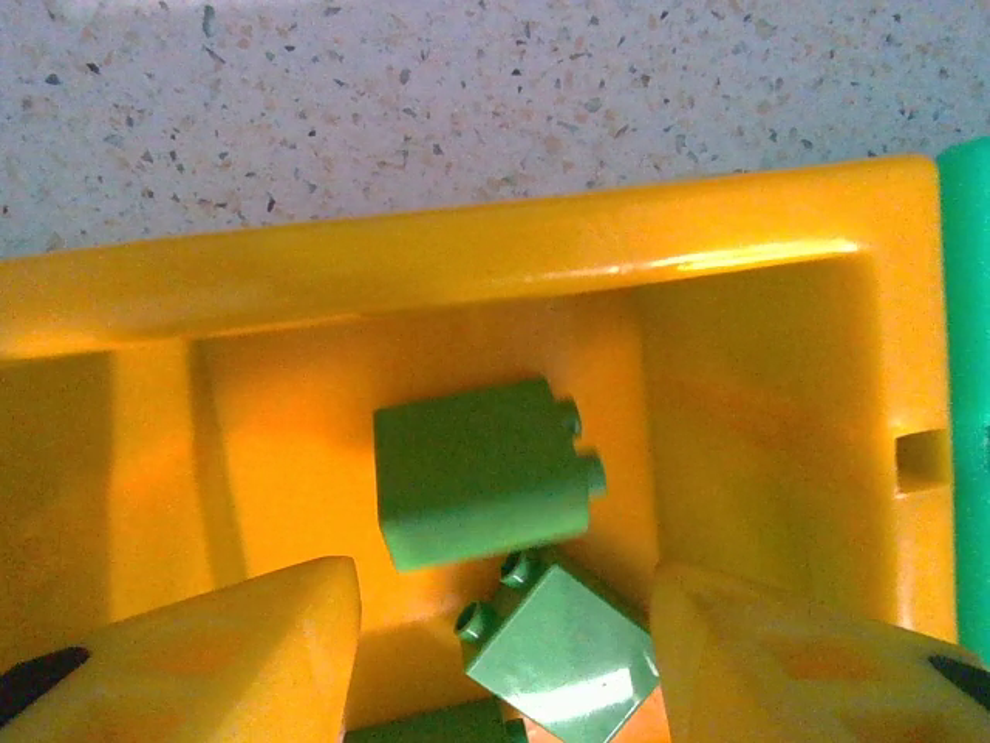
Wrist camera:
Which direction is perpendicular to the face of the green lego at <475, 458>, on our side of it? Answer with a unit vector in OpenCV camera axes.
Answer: x=-0.12, y=-0.81, z=-0.57
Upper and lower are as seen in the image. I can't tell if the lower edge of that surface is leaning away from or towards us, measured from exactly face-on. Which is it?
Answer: Towards us
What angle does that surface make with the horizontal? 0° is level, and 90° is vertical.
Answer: 60°
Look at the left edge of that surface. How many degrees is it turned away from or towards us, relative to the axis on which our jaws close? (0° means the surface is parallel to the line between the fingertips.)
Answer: 6° away from us
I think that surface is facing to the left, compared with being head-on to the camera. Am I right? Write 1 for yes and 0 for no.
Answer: 1
